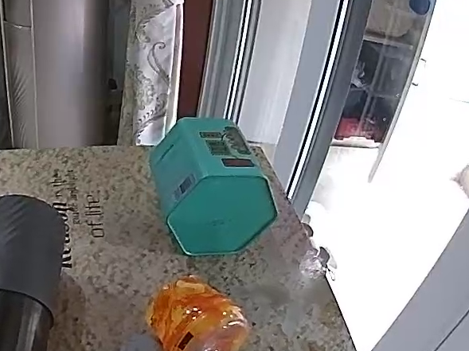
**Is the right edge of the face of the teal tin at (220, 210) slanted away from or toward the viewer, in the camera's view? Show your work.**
Normal (right, down, forward): x=0.32, y=0.63, z=-0.71
Result: away

